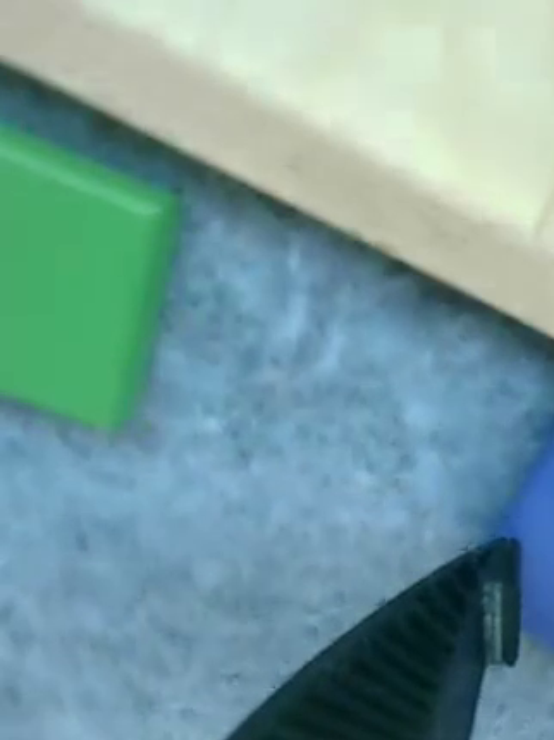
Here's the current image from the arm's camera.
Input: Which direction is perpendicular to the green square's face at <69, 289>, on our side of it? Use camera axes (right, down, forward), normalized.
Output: (-0.29, 0.40, -0.87)
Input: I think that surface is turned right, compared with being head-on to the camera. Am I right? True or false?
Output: False.
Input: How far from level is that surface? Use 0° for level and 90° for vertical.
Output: 4°.
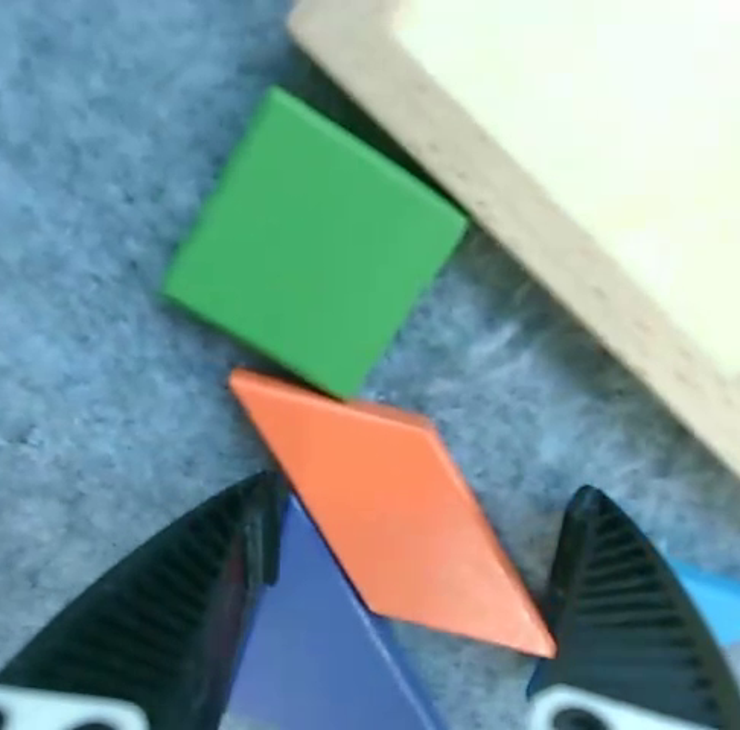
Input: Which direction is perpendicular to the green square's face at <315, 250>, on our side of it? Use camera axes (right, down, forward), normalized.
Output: (0.04, 0.27, -0.96)
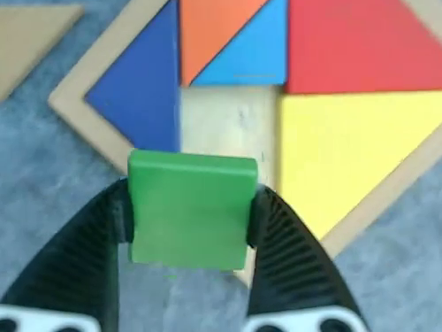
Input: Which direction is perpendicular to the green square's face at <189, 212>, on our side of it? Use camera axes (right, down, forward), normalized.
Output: (-0.04, 0.54, -0.84)
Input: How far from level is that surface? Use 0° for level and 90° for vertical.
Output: 18°.
